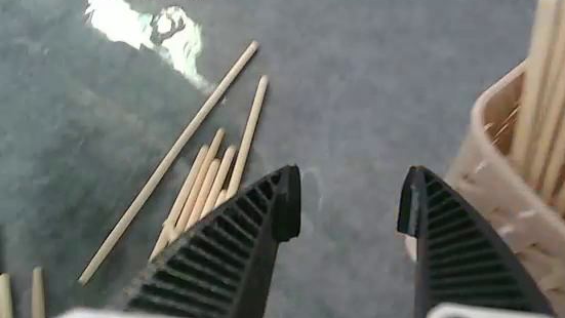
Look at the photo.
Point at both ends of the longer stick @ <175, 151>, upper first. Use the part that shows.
<255, 42> and <80, 282>
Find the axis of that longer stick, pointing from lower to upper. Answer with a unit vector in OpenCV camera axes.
[0.49, -0.83, 0.28]
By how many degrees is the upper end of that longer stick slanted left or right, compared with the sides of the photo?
36 deg right
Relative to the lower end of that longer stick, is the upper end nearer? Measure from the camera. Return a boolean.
false
